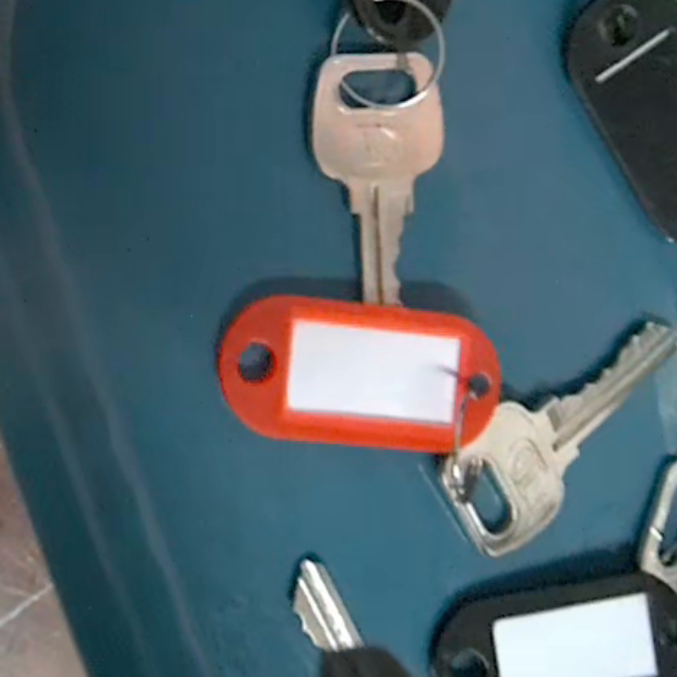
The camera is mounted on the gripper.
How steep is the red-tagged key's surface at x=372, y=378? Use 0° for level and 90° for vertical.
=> 2°.
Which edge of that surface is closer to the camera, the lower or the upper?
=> Upper.
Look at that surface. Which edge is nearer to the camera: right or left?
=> Left.
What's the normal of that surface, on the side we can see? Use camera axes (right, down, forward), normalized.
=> [0.42, 0.16, -0.90]
